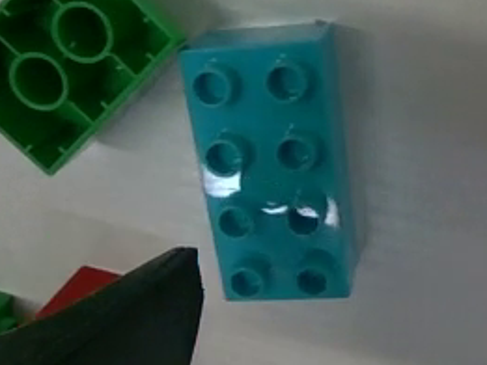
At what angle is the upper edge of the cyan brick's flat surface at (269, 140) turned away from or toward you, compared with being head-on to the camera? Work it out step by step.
Normal (right, down, forward): x=-0.22, y=0.40, z=-0.89
Result: 21° toward me
